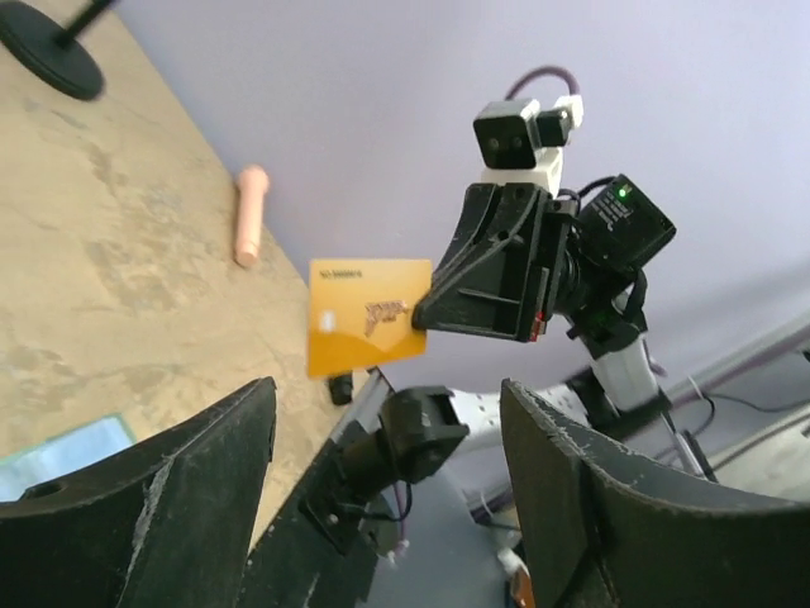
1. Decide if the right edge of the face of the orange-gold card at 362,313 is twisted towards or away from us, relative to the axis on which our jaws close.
Away from us.
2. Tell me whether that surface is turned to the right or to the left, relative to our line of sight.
To the right.
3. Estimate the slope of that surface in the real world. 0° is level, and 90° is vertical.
45°.
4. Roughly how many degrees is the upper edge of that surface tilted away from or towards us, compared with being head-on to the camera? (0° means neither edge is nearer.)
6° towards us.
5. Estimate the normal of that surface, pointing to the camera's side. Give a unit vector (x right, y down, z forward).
(0.72, 0.07, -0.69)
